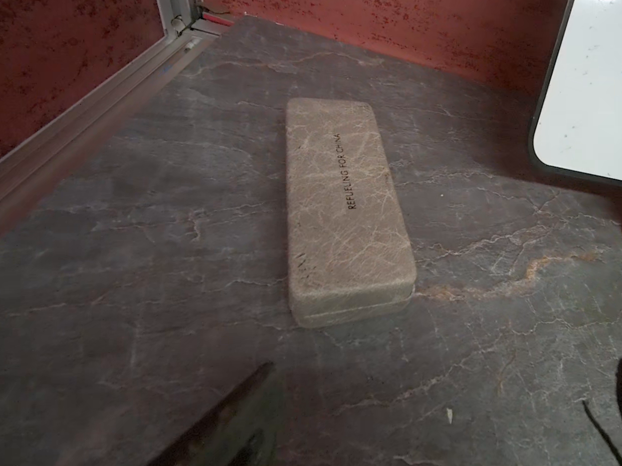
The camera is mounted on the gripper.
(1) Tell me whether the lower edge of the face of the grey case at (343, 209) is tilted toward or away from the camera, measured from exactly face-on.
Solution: Toward
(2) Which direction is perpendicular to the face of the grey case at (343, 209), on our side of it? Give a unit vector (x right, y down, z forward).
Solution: [0.02, -0.61, -0.79]
